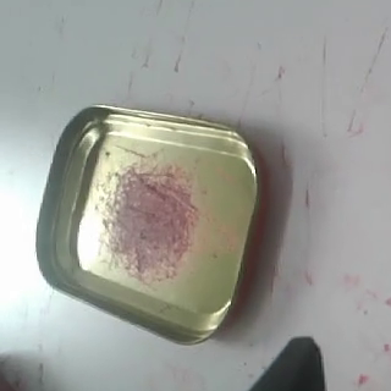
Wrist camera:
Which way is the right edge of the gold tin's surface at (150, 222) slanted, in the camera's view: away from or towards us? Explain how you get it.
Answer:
Normal (right, down, forward): [-0.73, -0.21, -0.66]
Result: Towards.
